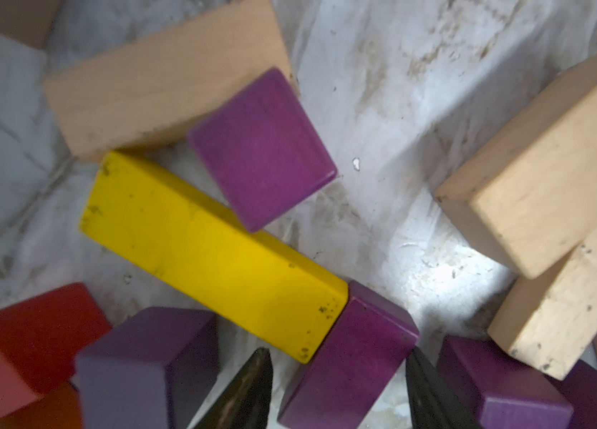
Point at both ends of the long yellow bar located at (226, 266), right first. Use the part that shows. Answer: (333, 330) and (81, 180)
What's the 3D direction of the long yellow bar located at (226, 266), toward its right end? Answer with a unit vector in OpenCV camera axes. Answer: x=0.85, y=0.52, z=-0.05
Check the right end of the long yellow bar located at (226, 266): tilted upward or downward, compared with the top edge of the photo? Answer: Downward.
